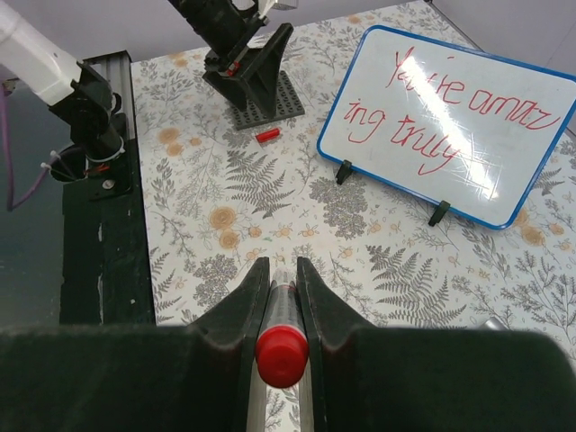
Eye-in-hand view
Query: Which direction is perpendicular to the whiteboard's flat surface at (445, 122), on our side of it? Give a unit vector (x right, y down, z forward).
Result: (-0.39, 0.00, -0.92)
